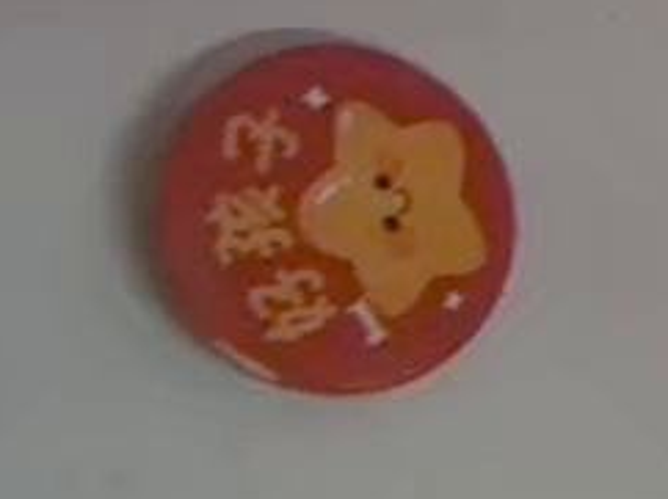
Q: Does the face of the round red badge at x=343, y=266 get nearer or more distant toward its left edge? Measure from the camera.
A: Nearer.
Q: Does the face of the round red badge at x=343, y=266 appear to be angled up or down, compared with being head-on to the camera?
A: Up.
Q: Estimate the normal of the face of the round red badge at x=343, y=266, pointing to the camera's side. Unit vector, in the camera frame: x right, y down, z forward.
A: x=0.62, y=-0.32, z=-0.71
